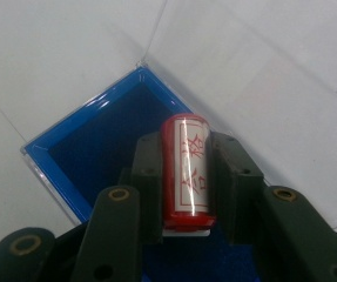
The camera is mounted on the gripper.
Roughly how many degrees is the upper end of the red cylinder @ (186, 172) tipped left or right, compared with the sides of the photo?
left by 1°
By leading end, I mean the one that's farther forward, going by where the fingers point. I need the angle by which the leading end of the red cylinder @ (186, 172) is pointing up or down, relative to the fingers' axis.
up by 46°
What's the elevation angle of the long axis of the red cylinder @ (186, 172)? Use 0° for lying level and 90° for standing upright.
4°
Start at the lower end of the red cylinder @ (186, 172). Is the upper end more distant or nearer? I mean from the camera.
more distant
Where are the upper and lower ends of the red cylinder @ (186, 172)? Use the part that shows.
(184, 114) and (187, 232)
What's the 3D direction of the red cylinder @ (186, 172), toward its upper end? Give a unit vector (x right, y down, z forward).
[0.01, -0.90, 0.43]
